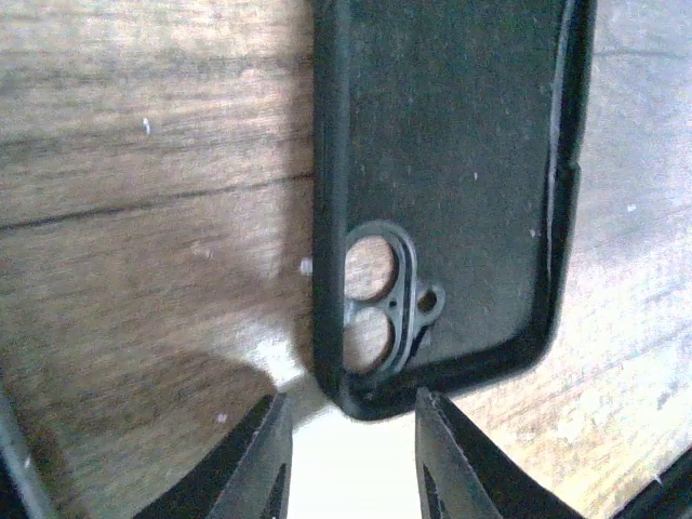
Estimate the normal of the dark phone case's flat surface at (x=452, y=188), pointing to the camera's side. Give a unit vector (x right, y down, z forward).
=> x=0.46, y=0.19, z=-0.87
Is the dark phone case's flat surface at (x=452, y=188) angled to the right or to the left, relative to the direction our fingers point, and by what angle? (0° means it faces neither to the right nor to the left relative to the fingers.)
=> 29 degrees right.
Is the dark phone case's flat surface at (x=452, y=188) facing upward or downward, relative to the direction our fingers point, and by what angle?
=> 12 degrees up.
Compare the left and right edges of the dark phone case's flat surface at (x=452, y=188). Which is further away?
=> Right.
